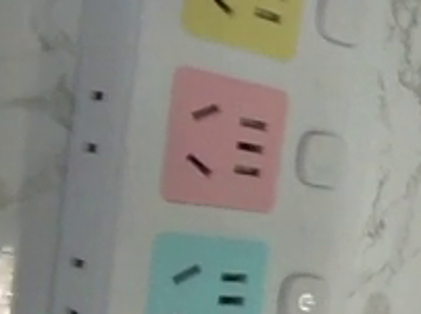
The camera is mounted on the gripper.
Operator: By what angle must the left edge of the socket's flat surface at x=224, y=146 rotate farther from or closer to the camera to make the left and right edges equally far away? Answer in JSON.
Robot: {"turn": "farther", "degrees": 30}
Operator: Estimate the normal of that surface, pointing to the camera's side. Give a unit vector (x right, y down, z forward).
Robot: x=0.49, y=0.05, z=-0.87
